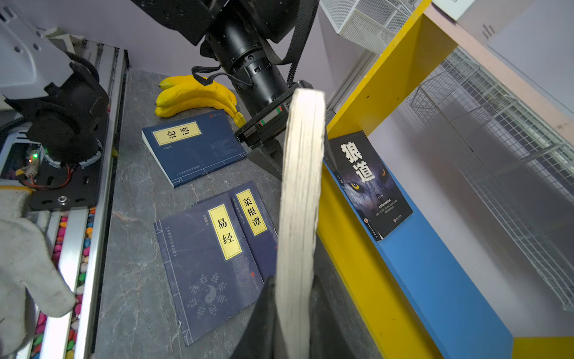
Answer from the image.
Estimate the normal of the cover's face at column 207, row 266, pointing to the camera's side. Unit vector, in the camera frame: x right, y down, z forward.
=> [0.30, -0.46, -0.83]
